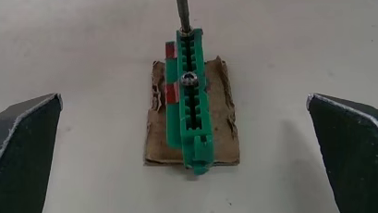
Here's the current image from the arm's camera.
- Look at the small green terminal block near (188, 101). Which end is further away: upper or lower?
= the upper end
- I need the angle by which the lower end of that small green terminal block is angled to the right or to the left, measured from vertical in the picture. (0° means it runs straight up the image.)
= 7 degrees to the right
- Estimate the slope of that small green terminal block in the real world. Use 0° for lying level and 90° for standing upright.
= 4 degrees
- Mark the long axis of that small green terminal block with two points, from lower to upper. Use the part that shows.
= (197, 174) and (179, 30)
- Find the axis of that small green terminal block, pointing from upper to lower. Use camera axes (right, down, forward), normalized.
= [0.10, 0.83, -0.55]
